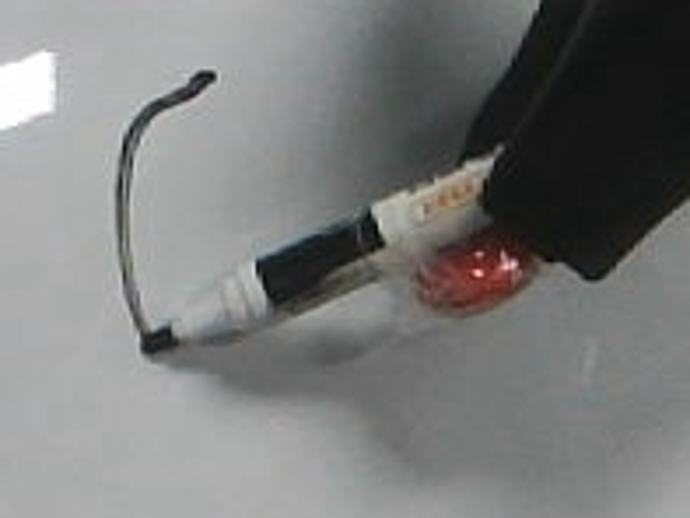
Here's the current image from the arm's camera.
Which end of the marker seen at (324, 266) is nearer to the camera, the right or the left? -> the right end
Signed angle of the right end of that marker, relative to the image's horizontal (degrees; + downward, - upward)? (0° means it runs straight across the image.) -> -24
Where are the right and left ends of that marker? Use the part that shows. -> (504, 186) and (141, 347)
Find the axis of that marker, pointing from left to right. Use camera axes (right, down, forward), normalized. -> x=0.89, y=-0.40, z=-0.21
